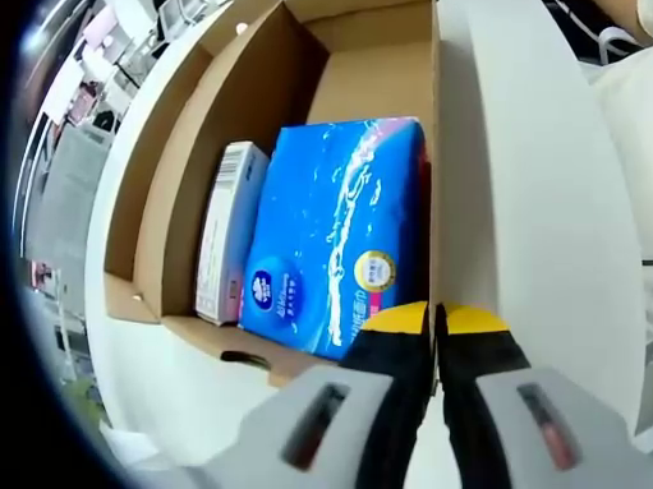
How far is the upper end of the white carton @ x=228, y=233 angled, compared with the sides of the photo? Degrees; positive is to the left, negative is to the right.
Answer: -10
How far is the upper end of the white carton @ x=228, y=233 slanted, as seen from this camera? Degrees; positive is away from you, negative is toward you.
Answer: 7
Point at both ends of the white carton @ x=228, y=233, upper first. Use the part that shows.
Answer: x=251, y=142 and x=219, y=326
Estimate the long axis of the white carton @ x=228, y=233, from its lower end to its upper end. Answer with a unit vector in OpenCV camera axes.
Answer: x=0.13, y=-0.98, z=0.15
